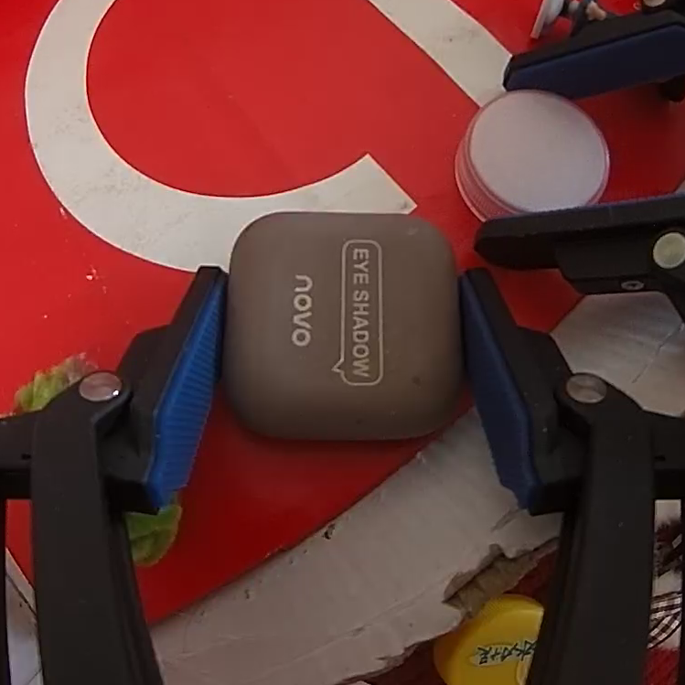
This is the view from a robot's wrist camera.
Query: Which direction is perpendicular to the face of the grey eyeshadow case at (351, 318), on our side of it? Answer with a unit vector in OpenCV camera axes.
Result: x=0.04, y=-0.25, z=-0.97
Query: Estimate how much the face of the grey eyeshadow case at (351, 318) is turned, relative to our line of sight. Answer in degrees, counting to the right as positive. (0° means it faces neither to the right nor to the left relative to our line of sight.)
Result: 3
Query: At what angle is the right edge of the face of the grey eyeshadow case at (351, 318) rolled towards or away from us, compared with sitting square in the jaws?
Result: away by 2°
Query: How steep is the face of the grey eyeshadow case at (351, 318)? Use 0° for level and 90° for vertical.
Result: 8°
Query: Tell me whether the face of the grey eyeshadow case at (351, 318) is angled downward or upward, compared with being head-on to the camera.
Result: up
